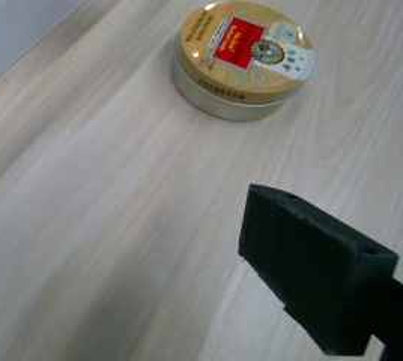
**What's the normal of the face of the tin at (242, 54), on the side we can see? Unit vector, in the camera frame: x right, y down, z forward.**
x=0.31, y=-0.44, z=-0.84

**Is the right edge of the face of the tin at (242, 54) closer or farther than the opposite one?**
farther

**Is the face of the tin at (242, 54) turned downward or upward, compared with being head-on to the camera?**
upward

